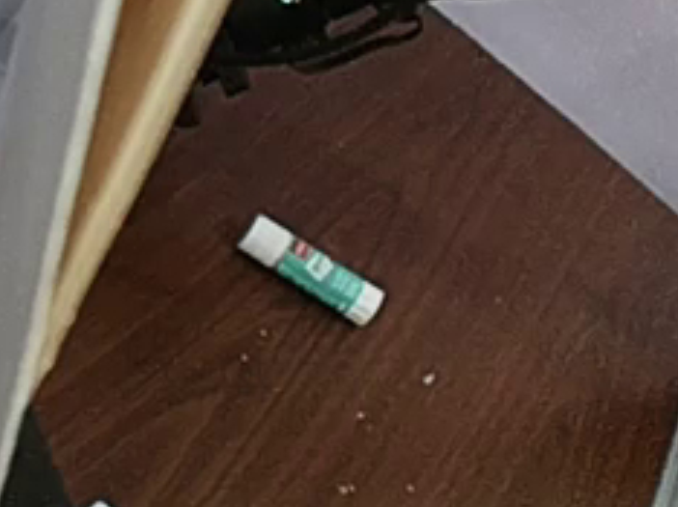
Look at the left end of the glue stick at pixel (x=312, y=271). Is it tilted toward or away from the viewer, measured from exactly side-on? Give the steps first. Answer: Ends: left (x=246, y=231); right (x=378, y=312)
Axis, right to left (right, down, forward): x=-0.83, y=-0.52, z=-0.20
Result: Toward
